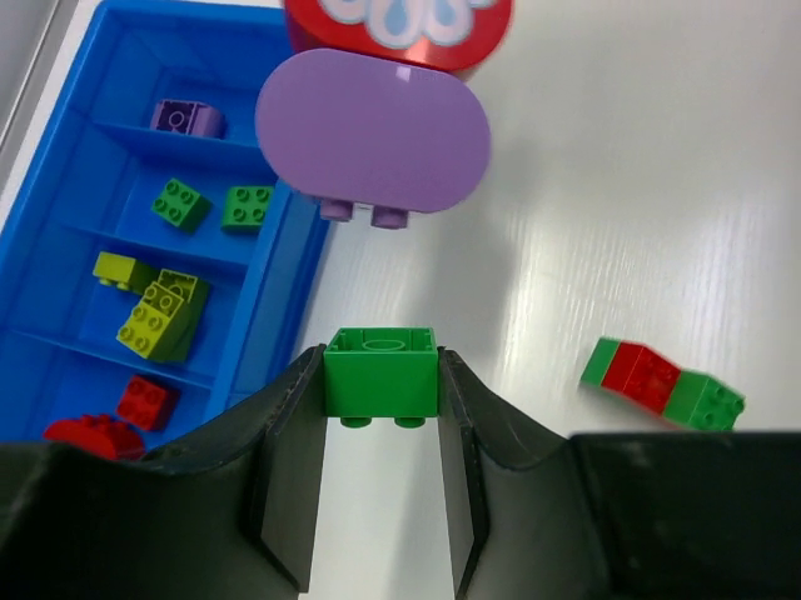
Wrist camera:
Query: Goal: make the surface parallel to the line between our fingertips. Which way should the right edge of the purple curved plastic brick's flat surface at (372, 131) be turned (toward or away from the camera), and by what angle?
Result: Turn it toward the camera by 8 deg.
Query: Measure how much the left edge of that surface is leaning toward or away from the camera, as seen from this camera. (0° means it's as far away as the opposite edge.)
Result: Toward by 5 deg.
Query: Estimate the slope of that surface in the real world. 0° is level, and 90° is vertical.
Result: 29 deg.
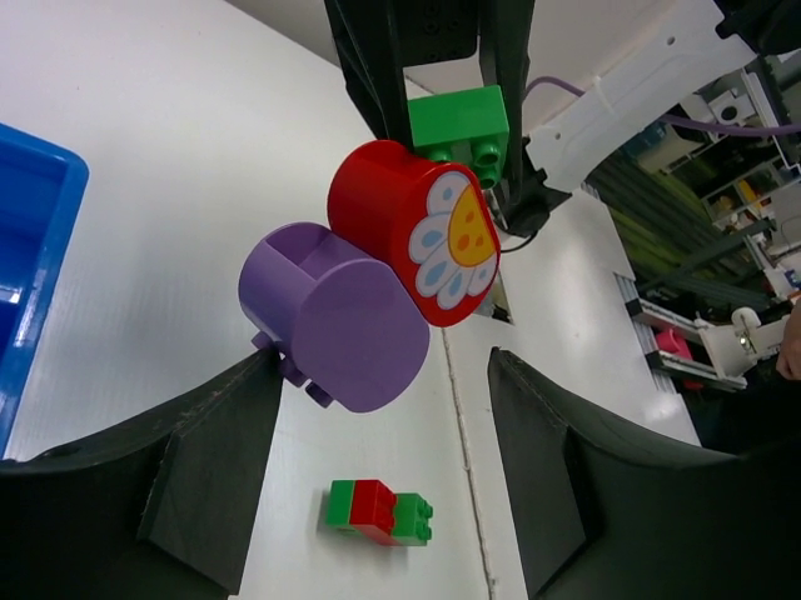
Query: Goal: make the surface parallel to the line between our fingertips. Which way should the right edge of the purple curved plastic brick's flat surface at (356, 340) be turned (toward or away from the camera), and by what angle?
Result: Turn it toward the camera by 36 deg.
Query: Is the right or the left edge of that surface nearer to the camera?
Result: Left.
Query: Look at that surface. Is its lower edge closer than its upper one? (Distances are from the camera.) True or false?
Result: False.
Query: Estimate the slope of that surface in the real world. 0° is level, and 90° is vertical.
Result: 45 deg.
